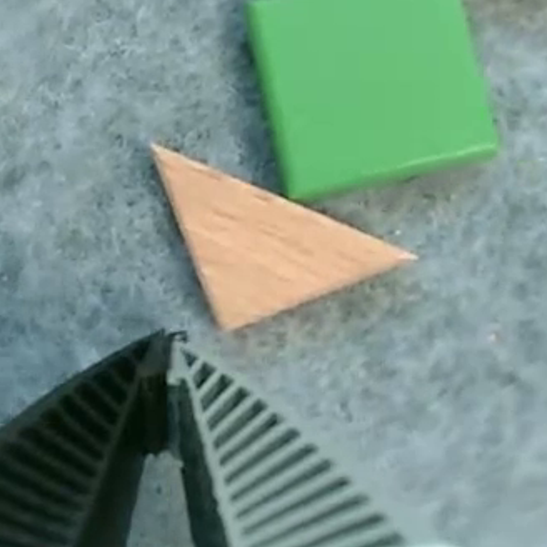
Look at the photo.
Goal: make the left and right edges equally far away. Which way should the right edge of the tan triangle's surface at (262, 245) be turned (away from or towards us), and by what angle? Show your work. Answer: Normal (right, down, forward): x=0.01, y=-0.02, z=-1.00
Result: 0°
